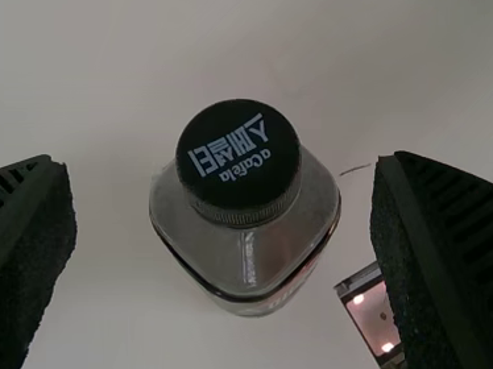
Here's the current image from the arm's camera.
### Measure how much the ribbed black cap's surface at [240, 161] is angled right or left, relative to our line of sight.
2° left.

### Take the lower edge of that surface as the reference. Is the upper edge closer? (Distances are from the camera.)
No.

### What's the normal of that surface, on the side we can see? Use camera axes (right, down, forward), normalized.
[-0.03, -0.33, -0.94]

